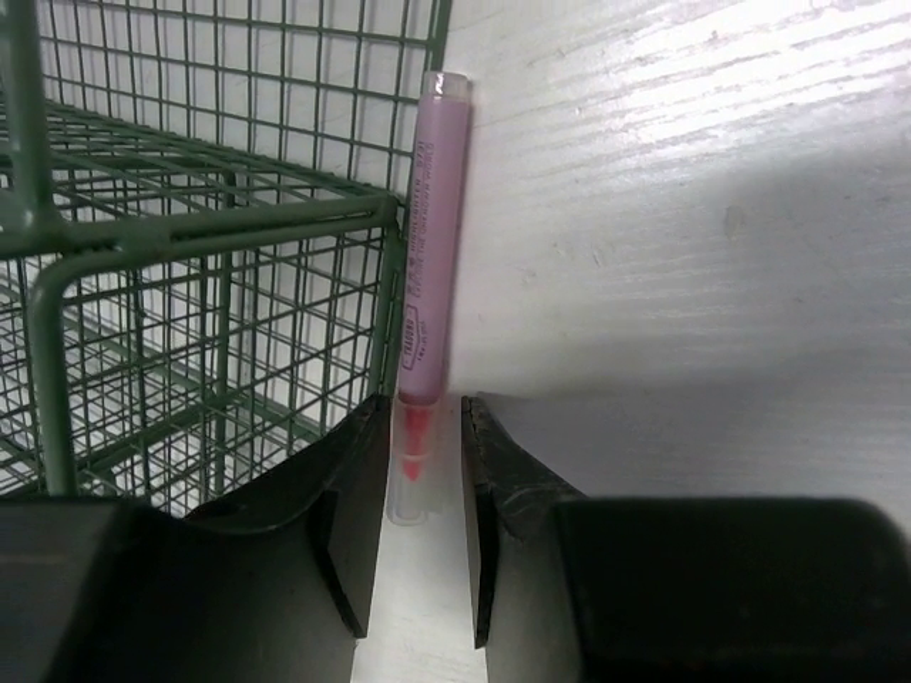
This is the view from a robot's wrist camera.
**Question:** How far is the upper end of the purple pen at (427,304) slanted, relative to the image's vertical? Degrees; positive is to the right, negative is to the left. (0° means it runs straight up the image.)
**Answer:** 6

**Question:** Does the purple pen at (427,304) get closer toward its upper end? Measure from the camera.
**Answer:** Yep.

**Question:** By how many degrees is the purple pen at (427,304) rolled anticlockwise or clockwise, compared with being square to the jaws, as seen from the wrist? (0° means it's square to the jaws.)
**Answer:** 7 degrees clockwise.

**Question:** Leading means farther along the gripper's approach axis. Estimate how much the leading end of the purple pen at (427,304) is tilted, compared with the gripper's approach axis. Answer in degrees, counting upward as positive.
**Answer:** 62

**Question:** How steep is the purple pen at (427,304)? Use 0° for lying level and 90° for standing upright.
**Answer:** 1 degree.

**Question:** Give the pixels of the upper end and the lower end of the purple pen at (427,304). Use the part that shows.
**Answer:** (450,73) and (404,523)

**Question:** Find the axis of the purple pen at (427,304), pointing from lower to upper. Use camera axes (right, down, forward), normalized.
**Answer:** x=0.12, y=-0.92, z=-0.37

